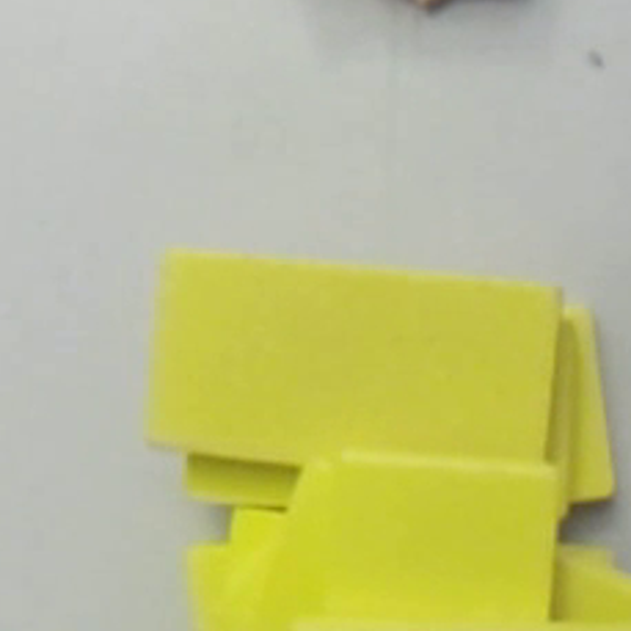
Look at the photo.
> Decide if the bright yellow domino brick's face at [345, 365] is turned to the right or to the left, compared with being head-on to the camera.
Left.
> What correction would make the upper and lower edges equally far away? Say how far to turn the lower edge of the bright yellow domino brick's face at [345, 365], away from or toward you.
Turn it 1 degree away from me.
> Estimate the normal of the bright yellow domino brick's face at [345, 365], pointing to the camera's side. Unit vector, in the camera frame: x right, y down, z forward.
[-0.21, -0.06, -0.98]
